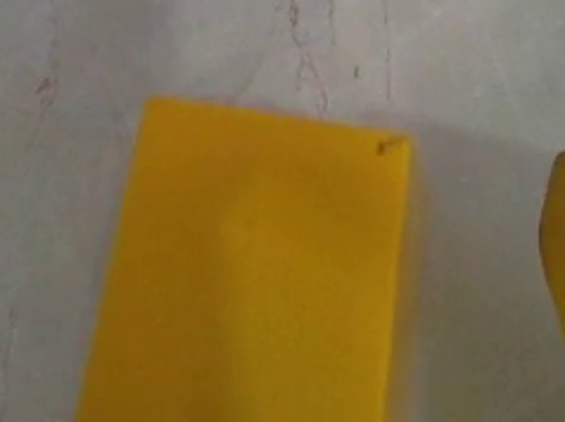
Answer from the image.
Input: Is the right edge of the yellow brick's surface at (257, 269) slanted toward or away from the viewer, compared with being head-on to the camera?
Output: toward
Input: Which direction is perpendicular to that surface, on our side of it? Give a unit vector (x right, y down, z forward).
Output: x=-0.18, y=-0.13, z=-0.97
